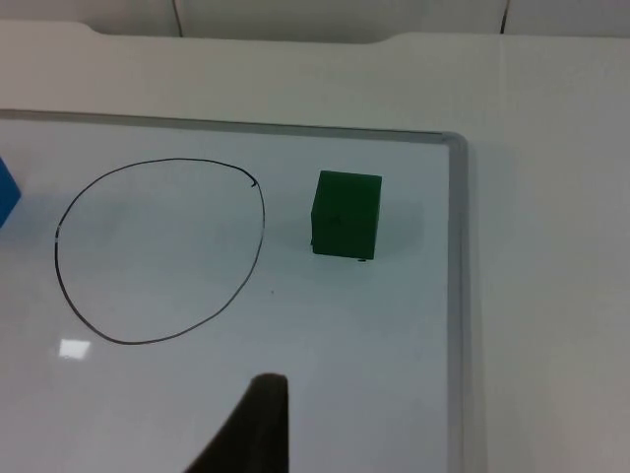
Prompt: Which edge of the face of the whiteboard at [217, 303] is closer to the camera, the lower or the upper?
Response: Lower.

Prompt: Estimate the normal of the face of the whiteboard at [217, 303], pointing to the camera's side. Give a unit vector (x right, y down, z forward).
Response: x=-0.05, y=-0.68, z=-0.74

